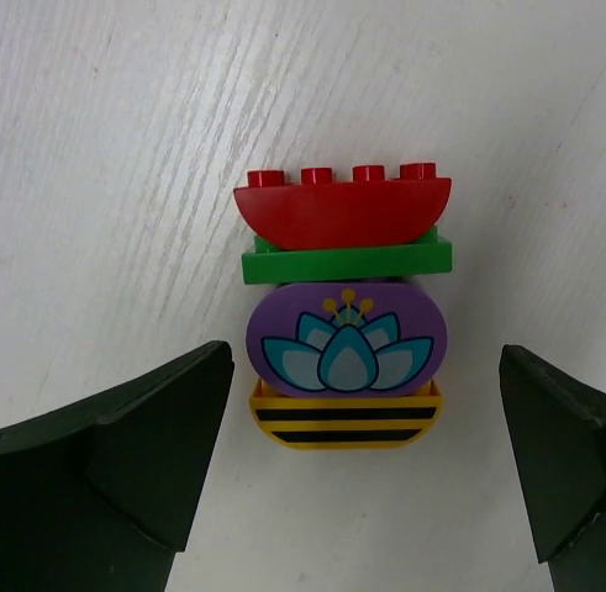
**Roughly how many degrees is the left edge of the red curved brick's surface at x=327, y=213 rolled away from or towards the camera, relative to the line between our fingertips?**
towards the camera by 4 deg

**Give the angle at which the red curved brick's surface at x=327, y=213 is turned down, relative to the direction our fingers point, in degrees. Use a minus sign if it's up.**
-33

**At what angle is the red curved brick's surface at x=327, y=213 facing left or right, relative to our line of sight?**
left by 2 deg

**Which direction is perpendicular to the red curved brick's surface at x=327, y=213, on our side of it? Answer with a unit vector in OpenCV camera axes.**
x=-0.09, y=0.29, z=-0.95

